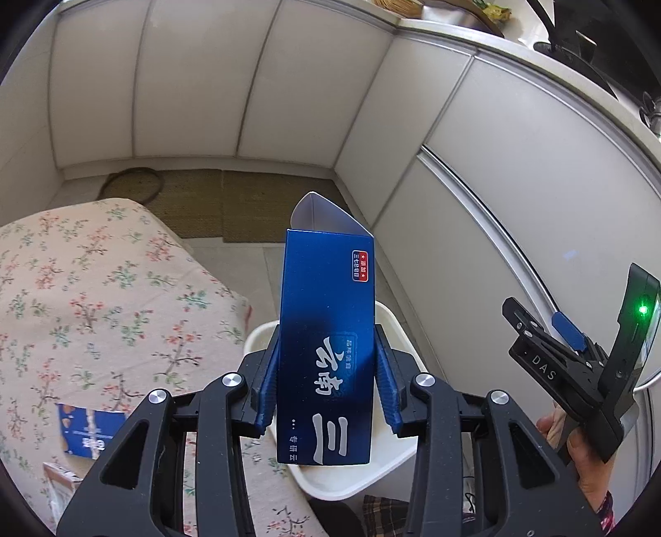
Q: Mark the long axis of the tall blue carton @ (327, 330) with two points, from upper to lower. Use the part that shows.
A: (333, 193) and (321, 465)
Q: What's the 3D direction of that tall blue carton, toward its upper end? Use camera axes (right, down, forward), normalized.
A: (0.04, -0.96, 0.26)
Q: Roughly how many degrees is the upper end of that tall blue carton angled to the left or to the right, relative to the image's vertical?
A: 2 deg right
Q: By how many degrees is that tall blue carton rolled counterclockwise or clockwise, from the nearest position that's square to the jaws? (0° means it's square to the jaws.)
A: 3 deg CW
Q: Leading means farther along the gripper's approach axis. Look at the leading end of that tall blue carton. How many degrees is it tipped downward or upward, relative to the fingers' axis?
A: 60 deg up
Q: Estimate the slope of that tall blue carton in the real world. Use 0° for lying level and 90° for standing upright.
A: 26 deg
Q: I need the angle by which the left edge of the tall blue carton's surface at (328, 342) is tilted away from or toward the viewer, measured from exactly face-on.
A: 7 deg toward
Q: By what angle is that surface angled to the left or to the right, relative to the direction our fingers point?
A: 8 deg right
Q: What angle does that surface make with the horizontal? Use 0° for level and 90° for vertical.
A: 31 deg
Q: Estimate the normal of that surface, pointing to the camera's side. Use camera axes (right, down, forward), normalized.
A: (0.14, -0.24, -0.96)
